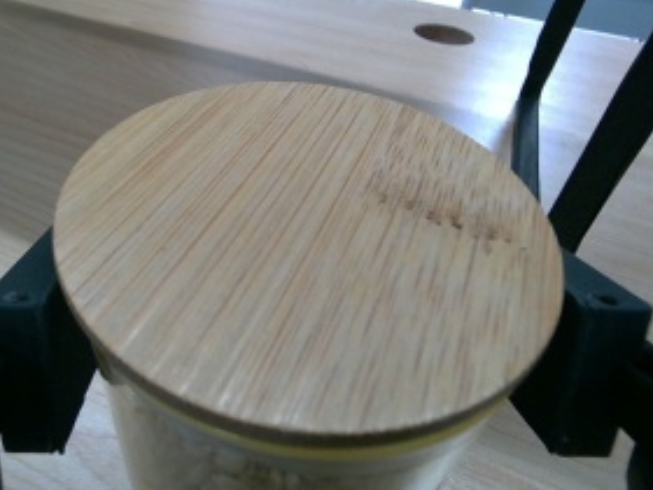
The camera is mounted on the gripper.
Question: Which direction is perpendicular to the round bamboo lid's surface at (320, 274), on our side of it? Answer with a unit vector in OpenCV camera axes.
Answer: [0.15, -0.66, -0.74]

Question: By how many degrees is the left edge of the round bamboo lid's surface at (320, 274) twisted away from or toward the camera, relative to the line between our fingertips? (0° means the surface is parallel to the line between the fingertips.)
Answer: toward by 1 degree

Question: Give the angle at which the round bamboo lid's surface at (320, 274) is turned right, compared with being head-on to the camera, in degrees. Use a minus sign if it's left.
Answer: 11

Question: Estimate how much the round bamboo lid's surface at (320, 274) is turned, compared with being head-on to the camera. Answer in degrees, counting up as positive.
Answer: 38

